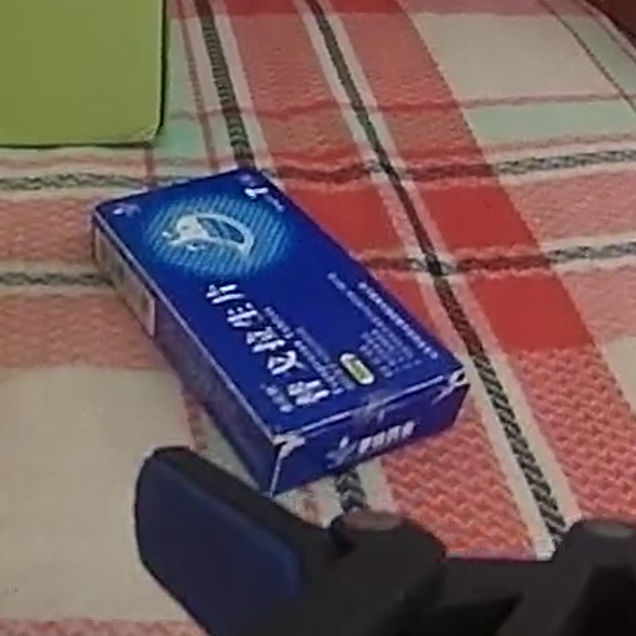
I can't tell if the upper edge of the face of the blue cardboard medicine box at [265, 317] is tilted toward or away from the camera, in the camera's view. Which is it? away
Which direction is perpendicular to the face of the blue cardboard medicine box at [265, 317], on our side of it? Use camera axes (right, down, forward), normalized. (0.10, -0.80, -0.60)
